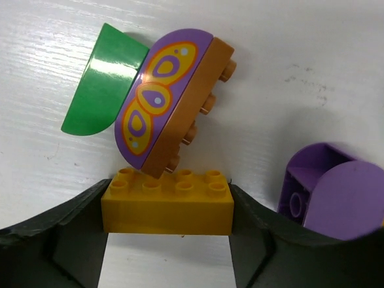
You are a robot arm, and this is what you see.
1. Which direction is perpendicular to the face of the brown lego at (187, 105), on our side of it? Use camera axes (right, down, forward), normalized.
[0.06, 0.30, -0.95]
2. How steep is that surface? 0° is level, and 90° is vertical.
2°
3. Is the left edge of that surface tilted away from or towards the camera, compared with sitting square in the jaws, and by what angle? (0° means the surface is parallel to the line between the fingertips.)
towards by 1°
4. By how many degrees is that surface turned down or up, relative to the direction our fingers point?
up by 30°
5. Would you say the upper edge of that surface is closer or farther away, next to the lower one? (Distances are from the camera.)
closer
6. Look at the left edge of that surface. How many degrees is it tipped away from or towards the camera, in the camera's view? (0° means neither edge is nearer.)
towards by 2°
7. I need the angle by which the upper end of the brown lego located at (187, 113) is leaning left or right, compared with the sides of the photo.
right by 28°
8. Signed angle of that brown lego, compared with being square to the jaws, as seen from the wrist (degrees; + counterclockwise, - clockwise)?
-30
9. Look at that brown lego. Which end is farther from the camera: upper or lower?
lower
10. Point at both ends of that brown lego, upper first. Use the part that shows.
(224, 42) and (153, 177)
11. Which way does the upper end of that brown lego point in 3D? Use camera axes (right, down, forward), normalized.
[0.47, -0.85, -0.25]
